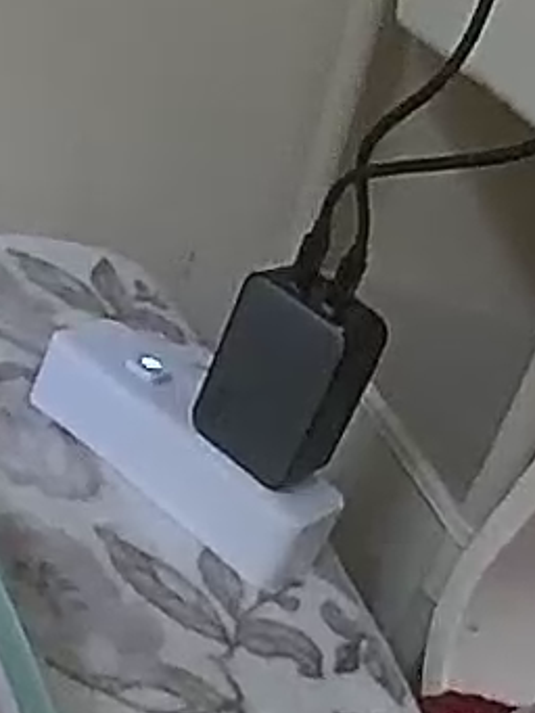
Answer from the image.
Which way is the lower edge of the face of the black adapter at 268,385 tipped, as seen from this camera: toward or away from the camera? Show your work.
Normal (right, down, forward): x=-0.43, y=0.20, z=-0.88
Result: Away from the camera.
